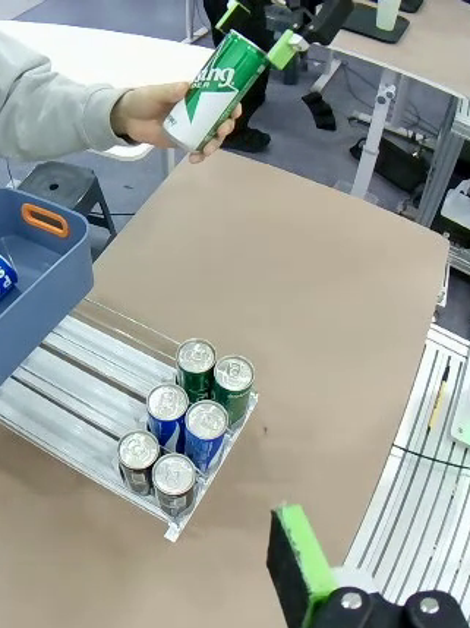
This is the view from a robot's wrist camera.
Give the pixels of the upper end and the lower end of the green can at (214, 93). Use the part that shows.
(252, 42) and (178, 145)
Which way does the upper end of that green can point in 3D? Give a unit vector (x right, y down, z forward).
[0.61, -0.68, -0.41]
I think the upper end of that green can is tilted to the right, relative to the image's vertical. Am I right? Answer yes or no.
Yes
